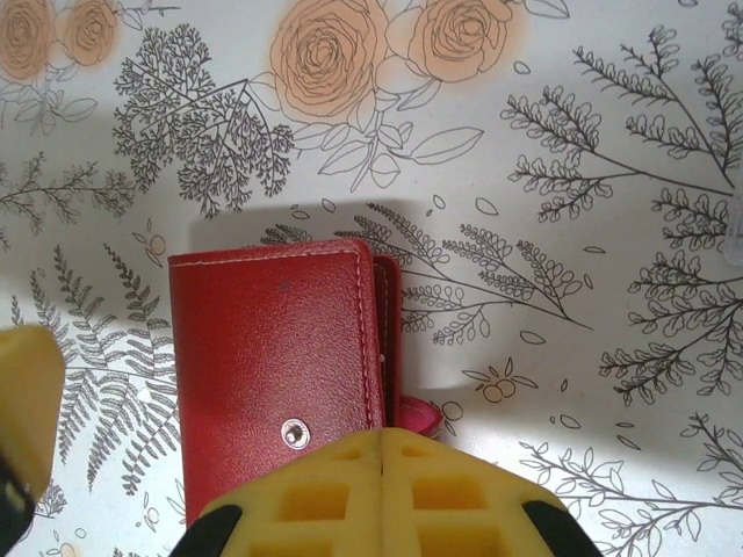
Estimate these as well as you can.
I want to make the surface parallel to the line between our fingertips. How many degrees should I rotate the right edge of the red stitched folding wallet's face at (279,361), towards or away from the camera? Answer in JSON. {"turn": "away", "degrees": 22}
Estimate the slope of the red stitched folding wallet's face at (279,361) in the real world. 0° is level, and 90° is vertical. 1 degree
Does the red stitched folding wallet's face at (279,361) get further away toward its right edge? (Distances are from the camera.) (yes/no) No
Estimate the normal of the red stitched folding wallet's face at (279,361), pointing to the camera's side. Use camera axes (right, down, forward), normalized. x=-0.39, y=0.06, z=-0.92
